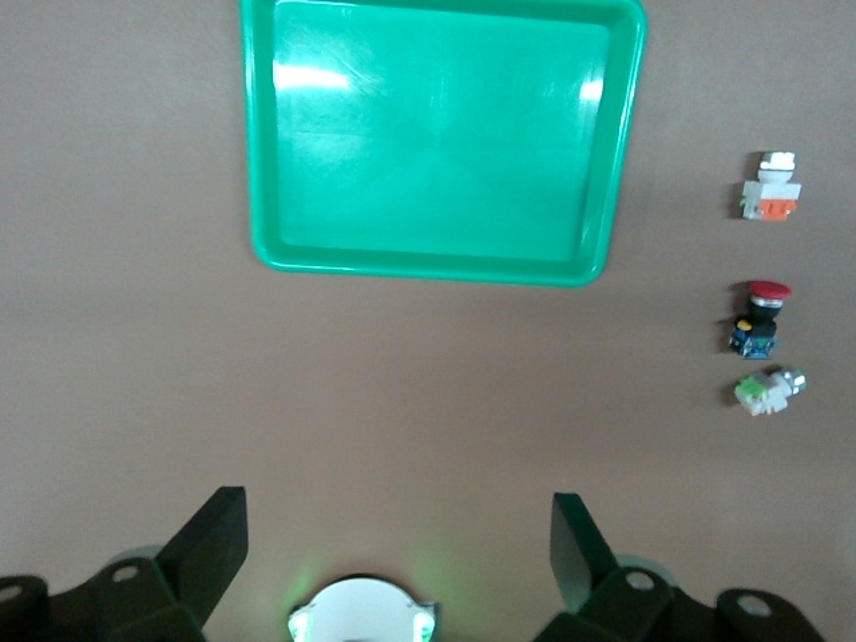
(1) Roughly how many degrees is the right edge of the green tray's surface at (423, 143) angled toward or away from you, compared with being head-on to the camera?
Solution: 1 deg away
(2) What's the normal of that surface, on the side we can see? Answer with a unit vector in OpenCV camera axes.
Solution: [0.03, 0.35, -0.94]
